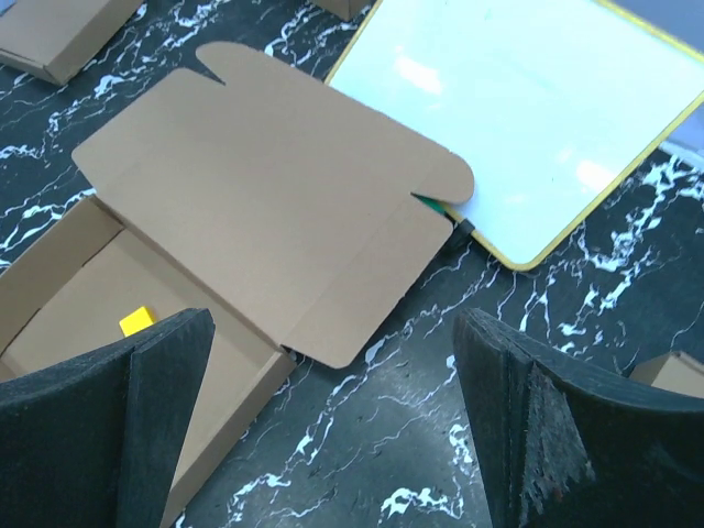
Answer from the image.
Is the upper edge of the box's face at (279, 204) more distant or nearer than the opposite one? more distant
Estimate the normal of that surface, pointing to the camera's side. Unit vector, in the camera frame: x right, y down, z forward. (-0.07, -0.43, -0.90)
